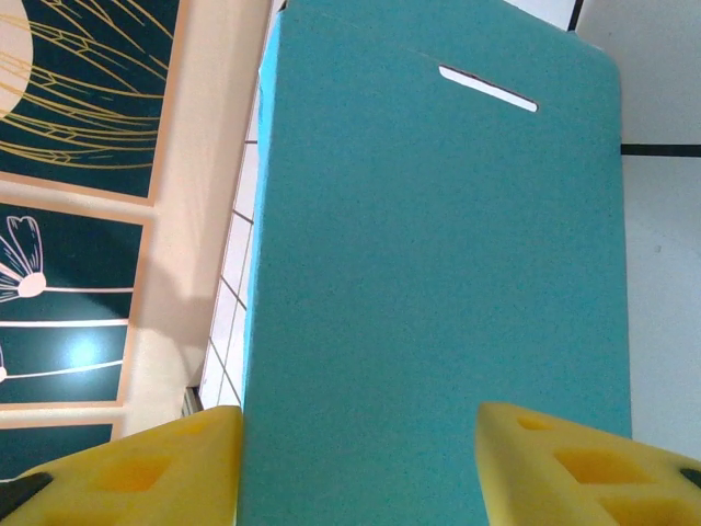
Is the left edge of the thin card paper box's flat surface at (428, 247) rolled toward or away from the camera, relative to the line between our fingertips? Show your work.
Normal (right, down, forward): (0.48, -0.10, -0.87)
Line between the fingertips: (1.00, -0.02, -0.01)
Result: Toward the camera.
